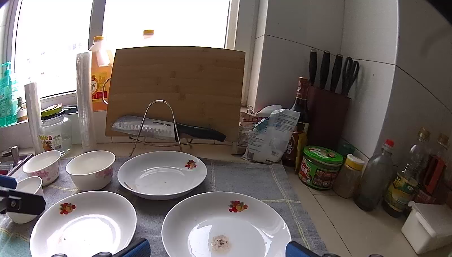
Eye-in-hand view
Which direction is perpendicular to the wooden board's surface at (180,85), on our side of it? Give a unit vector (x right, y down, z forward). x=0.12, y=-0.02, z=-0.99
